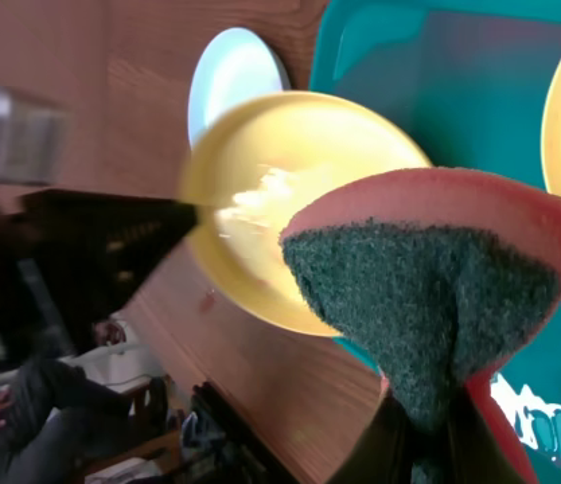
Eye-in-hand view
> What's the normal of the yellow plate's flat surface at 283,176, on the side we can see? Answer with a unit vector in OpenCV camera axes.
x=-0.44, y=0.40, z=-0.81
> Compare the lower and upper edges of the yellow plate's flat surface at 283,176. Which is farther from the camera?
Lower
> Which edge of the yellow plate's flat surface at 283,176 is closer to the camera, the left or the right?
Right
